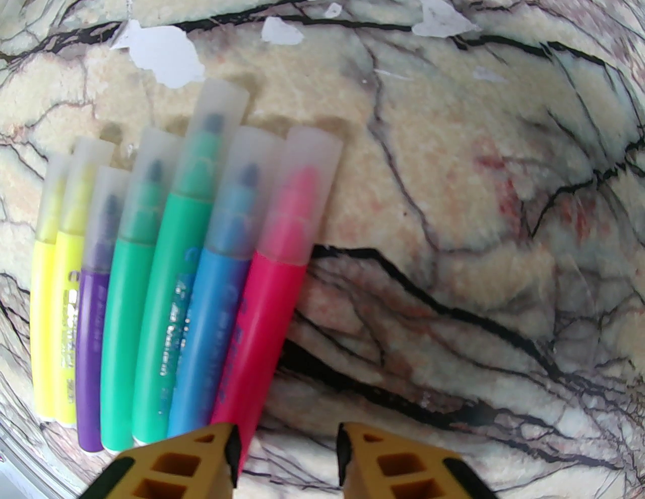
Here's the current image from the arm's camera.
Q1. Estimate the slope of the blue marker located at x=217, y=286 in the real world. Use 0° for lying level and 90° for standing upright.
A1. 6°

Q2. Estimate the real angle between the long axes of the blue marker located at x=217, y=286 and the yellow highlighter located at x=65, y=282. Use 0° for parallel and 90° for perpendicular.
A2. 4°

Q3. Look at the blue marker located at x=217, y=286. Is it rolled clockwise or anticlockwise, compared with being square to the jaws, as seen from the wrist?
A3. clockwise

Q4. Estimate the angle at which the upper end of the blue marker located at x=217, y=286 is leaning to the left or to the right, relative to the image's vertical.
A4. right by 14°

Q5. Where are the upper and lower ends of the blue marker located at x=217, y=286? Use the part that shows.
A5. x=261, y=130 and x=185, y=440

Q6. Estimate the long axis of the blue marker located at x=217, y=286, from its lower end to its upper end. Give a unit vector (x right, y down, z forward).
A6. (0.27, -0.96, -0.02)

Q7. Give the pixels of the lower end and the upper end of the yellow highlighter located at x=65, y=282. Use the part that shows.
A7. x=69, y=426 and x=91, y=137

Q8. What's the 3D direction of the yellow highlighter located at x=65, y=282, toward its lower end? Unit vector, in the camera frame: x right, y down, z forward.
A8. (-0.27, 0.96, 0.09)

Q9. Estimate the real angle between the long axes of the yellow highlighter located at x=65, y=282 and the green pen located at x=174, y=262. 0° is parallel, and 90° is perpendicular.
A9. 3°

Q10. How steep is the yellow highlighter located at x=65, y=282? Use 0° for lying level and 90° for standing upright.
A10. 1°

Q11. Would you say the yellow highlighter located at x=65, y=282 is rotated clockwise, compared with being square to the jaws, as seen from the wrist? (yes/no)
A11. yes

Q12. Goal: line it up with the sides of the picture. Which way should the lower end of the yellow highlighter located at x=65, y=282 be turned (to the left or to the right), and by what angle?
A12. turn it right by 4°

